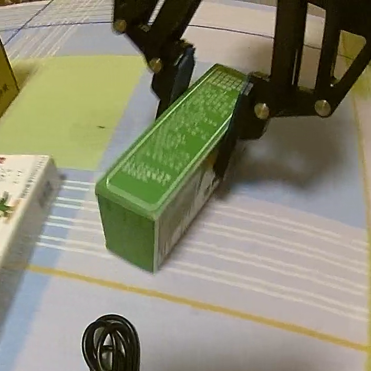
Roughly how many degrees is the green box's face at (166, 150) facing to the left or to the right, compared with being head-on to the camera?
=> 0 degrees
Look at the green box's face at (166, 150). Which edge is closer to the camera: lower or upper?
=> the lower edge
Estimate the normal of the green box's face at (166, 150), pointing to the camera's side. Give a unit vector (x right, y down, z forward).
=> x=0.05, y=-0.57, z=-0.82
